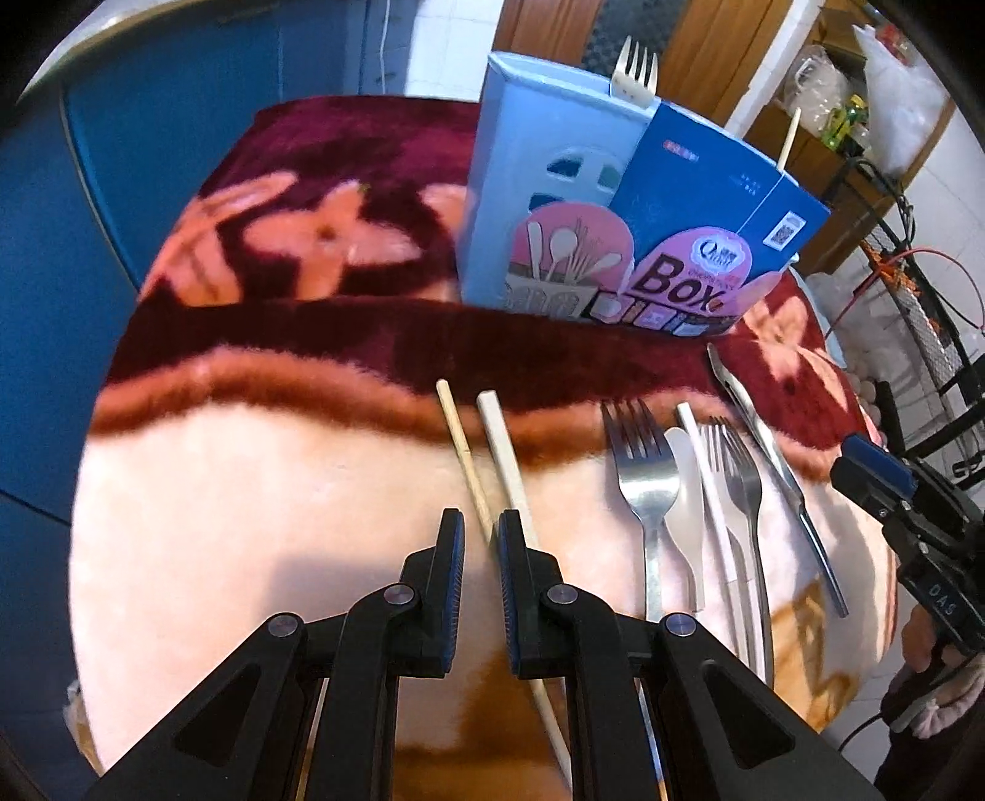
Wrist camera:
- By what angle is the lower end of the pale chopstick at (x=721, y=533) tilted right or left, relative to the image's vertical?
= right by 13°
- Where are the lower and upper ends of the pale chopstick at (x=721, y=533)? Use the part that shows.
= (x=742, y=666) and (x=682, y=403)
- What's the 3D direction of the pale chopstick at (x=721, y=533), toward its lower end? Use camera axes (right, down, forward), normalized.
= [0.20, 0.90, -0.39]
